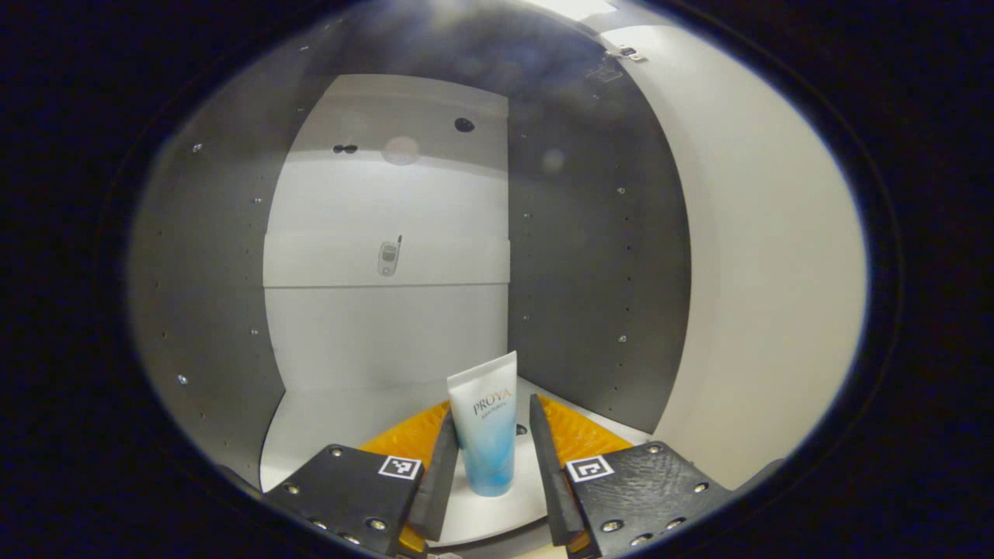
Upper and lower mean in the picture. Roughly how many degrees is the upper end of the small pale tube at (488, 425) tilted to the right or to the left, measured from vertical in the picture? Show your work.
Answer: Ends: upper (486, 352); lower (490, 496)
Result: left by 2°
